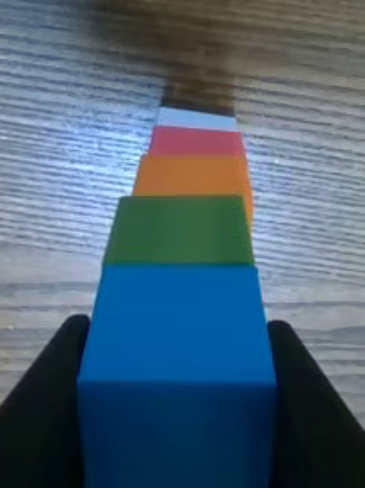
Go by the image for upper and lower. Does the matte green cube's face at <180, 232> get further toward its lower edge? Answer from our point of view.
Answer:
no
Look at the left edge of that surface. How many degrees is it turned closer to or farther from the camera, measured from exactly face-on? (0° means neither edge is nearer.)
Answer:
closer to the camera by 1°
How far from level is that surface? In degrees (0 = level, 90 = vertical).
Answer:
84°
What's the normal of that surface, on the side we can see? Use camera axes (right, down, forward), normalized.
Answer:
[0.01, -0.81, -0.58]
